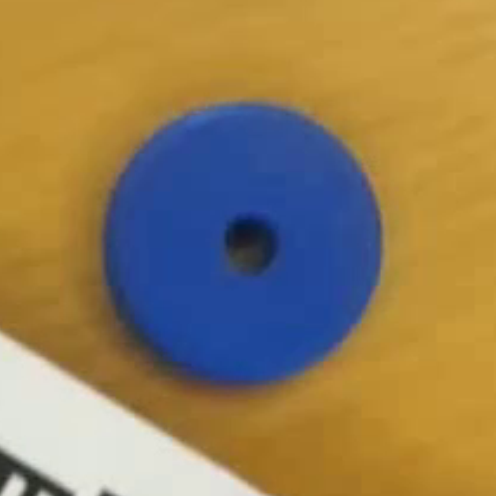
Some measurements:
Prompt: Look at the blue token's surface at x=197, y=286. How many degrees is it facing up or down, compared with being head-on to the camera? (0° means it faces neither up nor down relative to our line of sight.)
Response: Down by 2 degrees.

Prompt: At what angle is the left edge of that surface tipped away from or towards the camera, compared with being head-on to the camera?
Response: Towards by 5 degrees.

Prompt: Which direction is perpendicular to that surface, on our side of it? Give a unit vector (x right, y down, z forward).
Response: x=0.11, y=0.02, z=-0.99

